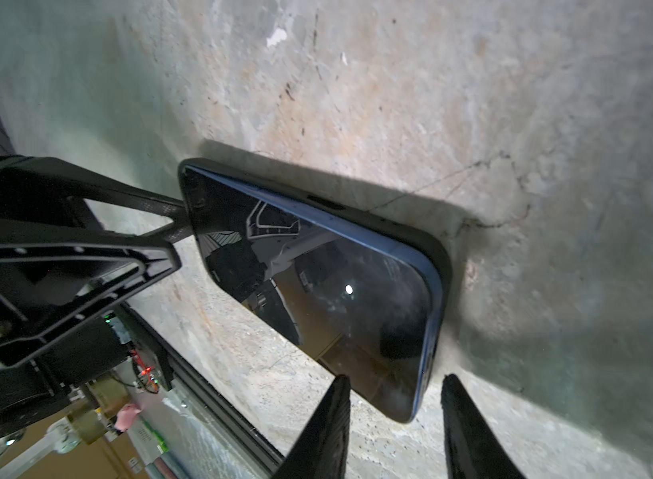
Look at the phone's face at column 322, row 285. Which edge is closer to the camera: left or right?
Right
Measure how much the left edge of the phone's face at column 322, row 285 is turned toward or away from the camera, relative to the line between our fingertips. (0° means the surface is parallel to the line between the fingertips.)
32 deg away
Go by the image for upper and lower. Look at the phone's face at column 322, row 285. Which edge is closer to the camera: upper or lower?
Upper
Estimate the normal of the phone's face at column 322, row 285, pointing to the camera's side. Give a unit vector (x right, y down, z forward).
x=-0.69, y=0.36, z=-0.63
